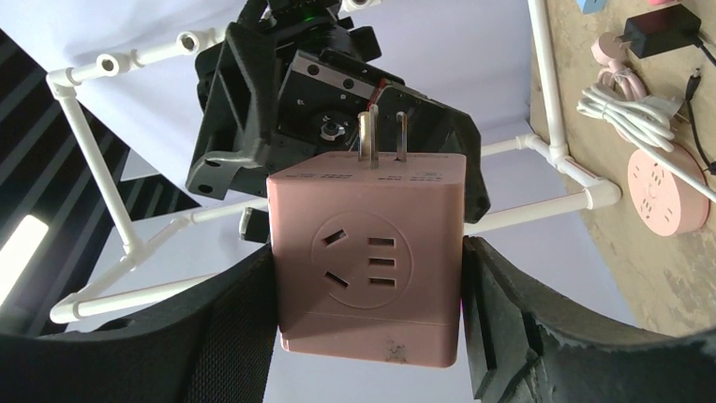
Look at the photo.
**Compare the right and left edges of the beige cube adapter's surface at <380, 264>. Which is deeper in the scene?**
left

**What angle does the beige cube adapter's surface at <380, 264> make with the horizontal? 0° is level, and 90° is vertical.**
83 degrees

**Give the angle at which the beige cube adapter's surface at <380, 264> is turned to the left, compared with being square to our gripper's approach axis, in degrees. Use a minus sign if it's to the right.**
10

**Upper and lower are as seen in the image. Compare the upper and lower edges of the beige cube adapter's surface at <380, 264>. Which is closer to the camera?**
upper

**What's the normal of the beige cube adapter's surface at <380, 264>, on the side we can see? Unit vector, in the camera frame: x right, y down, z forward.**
x=-0.24, y=0.31, z=-0.92

